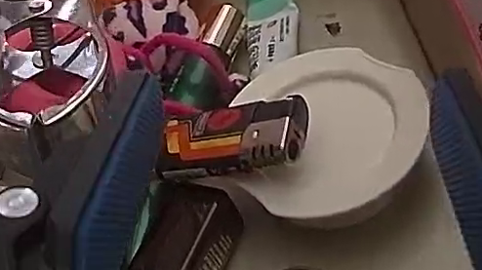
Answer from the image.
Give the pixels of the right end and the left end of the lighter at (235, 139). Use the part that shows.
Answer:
(312, 127) and (157, 149)
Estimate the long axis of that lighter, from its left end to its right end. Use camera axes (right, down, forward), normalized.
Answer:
(0.87, -0.14, -0.48)
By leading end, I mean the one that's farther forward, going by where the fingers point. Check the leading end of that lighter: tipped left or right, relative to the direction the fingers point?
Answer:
Left.
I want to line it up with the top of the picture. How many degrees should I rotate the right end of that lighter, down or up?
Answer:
Turn it 8 degrees down.
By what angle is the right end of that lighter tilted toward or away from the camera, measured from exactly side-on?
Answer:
30 degrees toward.
